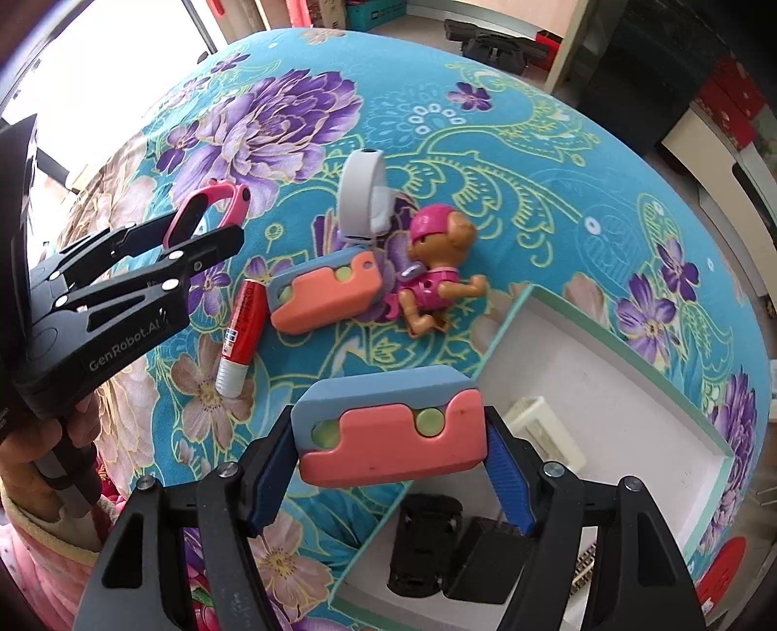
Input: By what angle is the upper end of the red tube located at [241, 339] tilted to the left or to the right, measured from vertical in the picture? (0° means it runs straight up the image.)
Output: 17° right
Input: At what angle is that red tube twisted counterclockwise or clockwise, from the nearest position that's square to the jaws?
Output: 19° CW
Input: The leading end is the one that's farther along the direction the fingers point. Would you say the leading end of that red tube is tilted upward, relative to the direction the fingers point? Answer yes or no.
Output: yes
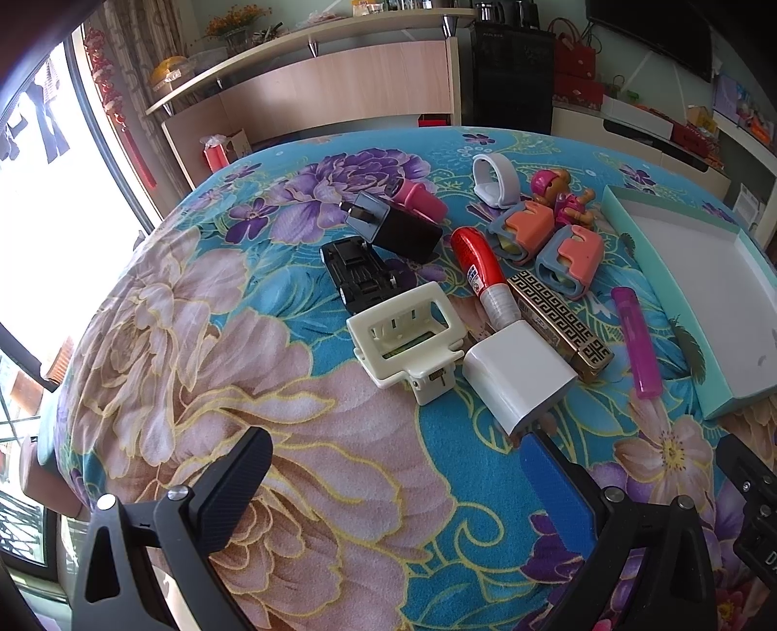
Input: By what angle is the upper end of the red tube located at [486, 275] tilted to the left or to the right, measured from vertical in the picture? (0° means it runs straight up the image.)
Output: 26° left
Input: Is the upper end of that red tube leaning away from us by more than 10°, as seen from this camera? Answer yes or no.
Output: yes
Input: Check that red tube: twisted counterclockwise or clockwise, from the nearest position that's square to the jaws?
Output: CCW
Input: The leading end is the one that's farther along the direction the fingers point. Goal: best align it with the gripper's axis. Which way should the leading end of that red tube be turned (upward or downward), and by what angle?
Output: turn it 50° down
